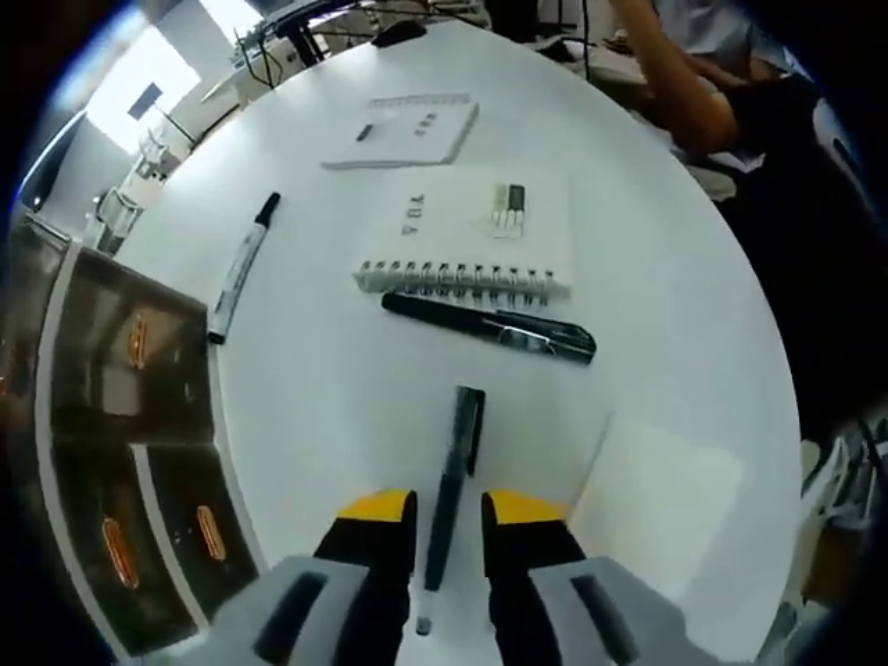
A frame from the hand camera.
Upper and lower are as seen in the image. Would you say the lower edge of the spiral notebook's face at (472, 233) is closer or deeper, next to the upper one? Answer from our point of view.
closer
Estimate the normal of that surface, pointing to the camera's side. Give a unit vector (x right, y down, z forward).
[-0.18, -0.28, -0.94]
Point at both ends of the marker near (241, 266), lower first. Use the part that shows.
(213, 343) and (278, 193)
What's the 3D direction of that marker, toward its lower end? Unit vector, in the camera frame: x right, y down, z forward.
[-0.26, 0.94, -0.22]
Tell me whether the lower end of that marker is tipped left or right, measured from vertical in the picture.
left
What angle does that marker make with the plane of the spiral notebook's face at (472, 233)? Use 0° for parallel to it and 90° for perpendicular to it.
1 deg
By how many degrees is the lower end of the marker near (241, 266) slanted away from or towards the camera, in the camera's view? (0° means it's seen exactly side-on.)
13 deg towards
